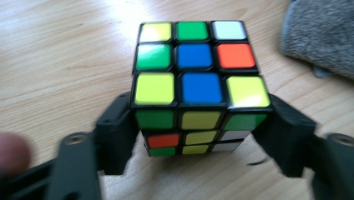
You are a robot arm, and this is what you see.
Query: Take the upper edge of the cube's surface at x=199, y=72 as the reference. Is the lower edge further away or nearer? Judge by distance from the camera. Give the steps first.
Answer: Normal (right, down, forward): (0.04, -0.51, -0.86)
Result: nearer
